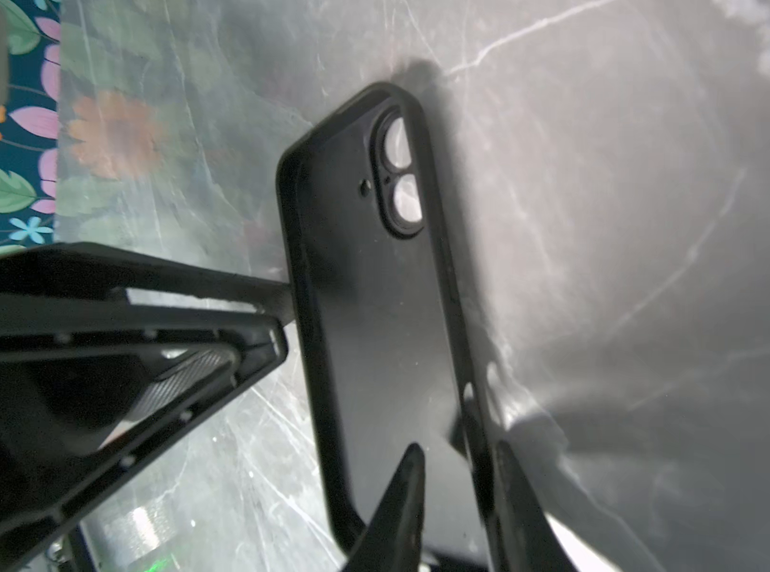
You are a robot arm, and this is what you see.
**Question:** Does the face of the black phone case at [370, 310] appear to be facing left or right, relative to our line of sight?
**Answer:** Left

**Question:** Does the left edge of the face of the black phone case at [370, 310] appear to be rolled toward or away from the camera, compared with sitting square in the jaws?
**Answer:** Away

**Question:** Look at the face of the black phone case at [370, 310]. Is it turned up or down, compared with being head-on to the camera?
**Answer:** Down

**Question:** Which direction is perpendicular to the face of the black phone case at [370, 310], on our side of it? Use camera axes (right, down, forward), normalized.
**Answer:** [-0.68, 0.09, -0.73]

